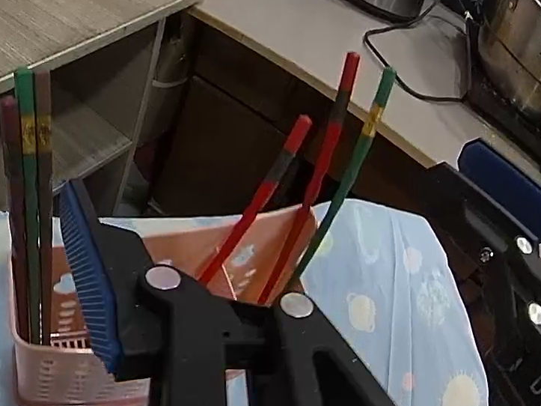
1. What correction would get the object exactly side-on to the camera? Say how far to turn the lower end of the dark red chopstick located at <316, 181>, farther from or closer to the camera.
turn it 23 deg closer to the camera
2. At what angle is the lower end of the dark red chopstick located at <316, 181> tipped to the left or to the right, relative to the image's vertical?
21 deg left
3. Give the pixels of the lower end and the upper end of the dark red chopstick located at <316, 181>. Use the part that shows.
<260, 303> and <354, 51>
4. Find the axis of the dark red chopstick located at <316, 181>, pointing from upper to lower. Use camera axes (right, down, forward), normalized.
x=-0.32, y=0.84, z=0.43
